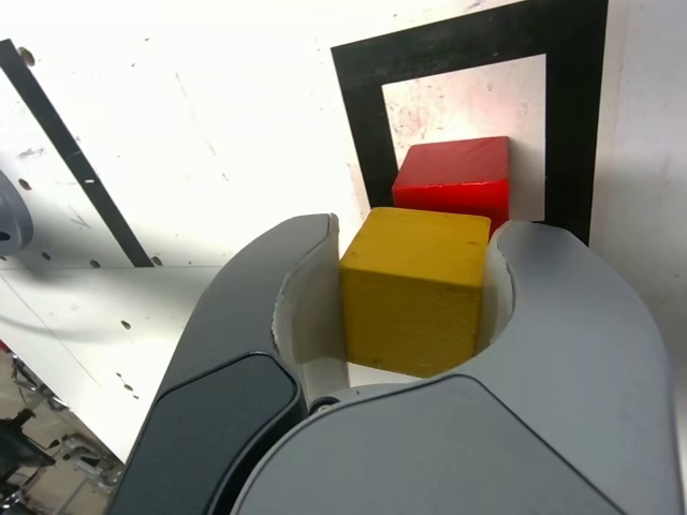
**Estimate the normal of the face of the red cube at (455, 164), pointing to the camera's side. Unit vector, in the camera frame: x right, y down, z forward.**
(-0.22, -0.80, -0.55)

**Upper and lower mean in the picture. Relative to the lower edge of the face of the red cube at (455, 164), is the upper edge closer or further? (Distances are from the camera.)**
Further

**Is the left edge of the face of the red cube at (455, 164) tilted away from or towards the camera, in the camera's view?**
Away

